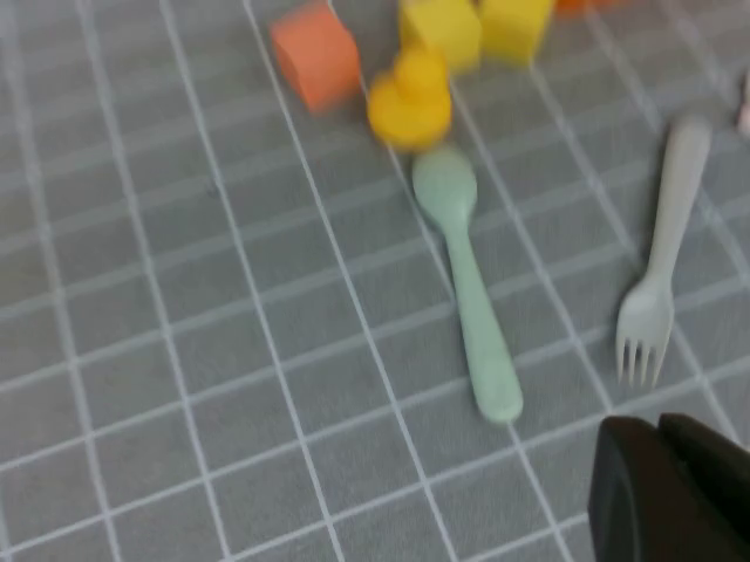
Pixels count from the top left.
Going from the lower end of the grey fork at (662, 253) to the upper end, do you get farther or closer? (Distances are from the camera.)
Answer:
farther
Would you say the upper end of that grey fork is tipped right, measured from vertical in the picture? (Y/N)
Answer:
Y
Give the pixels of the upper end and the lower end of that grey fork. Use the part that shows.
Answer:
(698, 115) and (629, 384)
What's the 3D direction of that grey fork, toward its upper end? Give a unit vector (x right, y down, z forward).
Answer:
[0.35, -0.87, 0.35]
